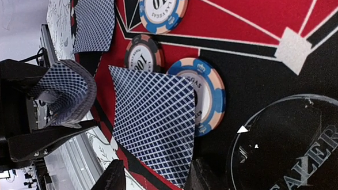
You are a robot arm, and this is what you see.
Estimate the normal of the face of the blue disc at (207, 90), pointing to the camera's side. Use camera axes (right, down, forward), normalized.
(-0.71, 0.12, -0.69)
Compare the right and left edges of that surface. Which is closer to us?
right
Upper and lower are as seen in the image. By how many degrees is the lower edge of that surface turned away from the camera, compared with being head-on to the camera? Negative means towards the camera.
8
